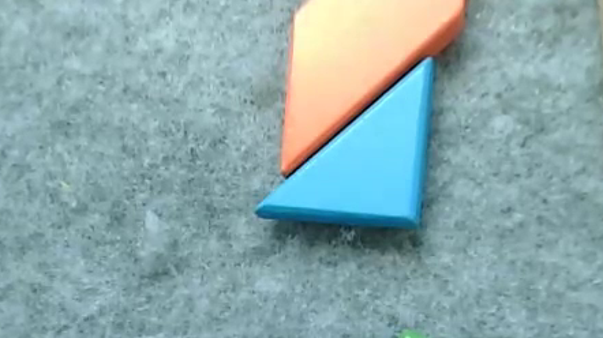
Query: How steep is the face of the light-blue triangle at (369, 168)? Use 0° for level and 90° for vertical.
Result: 3 deg.
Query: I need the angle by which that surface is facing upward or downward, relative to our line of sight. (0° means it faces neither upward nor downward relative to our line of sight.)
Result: 19 deg up.
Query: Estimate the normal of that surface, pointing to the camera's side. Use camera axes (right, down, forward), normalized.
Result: (-0.21, -0.32, -0.92)
